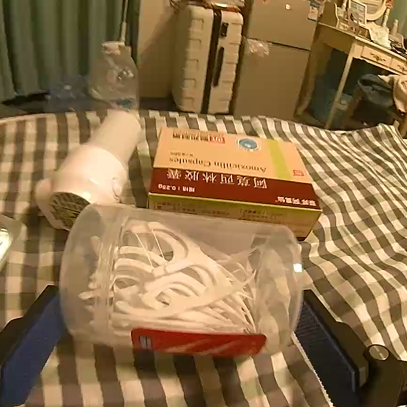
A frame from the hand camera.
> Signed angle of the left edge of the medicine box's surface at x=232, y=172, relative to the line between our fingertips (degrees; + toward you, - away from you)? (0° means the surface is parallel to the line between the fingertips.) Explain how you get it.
Normal (right, down, forward): (0.14, -0.69, -0.71)
Line between the fingertips: (1.00, 0.00, 0.08)
Result: 4
